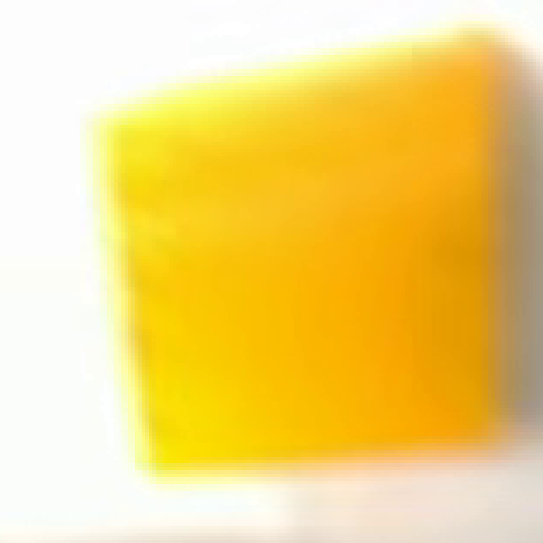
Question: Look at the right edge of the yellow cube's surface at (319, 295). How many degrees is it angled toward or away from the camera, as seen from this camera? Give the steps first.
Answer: Normal (right, down, forward): (-0.16, 0.15, -0.98)
Result: Toward by 7 deg

